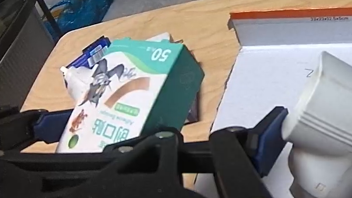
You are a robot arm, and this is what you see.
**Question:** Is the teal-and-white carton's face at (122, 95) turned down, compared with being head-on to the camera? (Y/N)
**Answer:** N

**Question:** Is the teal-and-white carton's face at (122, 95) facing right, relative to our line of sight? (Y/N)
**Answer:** N

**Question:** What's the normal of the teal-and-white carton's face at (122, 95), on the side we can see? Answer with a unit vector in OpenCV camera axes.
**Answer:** [-0.50, -0.51, -0.70]

